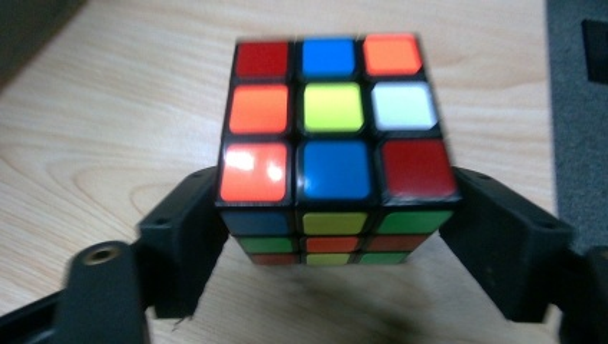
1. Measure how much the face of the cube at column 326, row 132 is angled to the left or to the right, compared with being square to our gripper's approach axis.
to the left by 2 degrees
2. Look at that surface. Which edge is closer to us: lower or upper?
the lower edge
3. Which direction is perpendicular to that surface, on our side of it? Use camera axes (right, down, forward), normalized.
[-0.02, -0.43, -0.90]
